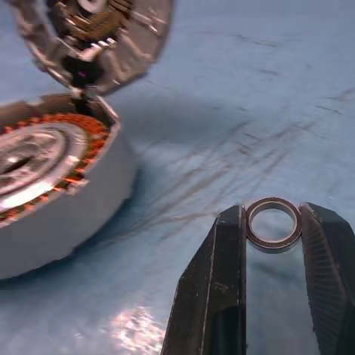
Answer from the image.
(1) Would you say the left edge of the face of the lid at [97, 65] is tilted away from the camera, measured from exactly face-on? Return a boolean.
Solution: True
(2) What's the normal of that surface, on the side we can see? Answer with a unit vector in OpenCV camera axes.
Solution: (-0.46, 0.14, -0.88)
